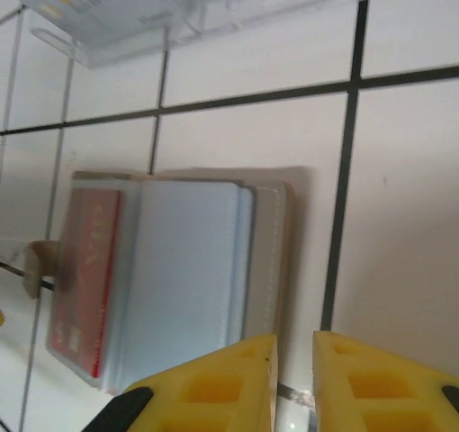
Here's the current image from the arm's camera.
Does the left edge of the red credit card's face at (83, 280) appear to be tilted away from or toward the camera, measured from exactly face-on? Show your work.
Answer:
Normal (right, down, forward): x=-0.71, y=-0.11, z=-0.70
Result: away from the camera
